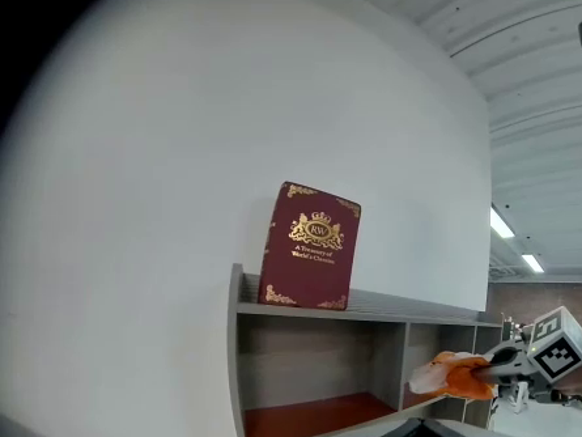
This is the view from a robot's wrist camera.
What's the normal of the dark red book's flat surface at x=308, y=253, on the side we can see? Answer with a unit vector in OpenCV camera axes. x=0.08, y=-0.37, z=-0.93
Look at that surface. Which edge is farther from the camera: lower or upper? upper
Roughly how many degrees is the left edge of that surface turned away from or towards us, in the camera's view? 9 degrees towards
